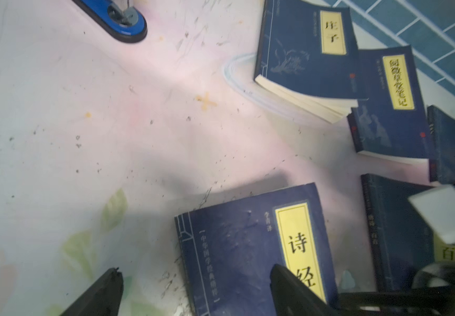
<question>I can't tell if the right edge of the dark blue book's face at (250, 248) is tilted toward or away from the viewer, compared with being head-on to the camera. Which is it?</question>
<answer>Away from the viewer.</answer>
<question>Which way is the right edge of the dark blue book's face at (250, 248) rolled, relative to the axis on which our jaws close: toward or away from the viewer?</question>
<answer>Away from the viewer.</answer>
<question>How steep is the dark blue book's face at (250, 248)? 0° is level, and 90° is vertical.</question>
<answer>8°.</answer>
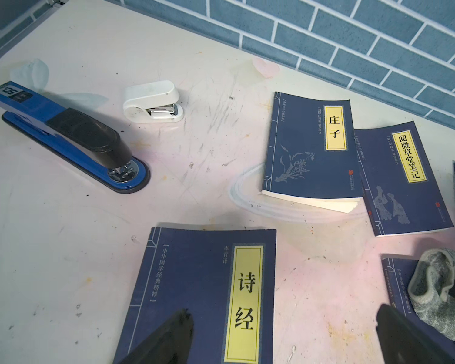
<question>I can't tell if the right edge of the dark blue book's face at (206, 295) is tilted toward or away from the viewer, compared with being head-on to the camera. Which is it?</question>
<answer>Toward the viewer.</answer>
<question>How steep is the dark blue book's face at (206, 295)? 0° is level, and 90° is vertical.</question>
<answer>15°.</answer>
